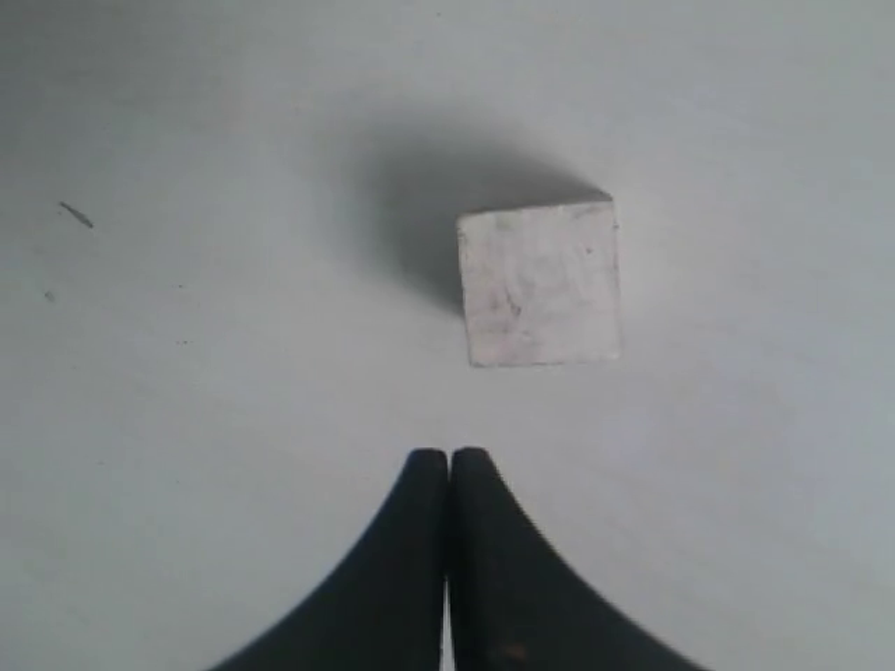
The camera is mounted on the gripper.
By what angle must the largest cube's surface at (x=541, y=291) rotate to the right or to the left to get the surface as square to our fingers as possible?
turn it right by 13°
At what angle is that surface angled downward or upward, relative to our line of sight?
down by 6°
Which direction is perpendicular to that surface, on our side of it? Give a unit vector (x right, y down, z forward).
x=-0.20, y=0.16, z=-0.97
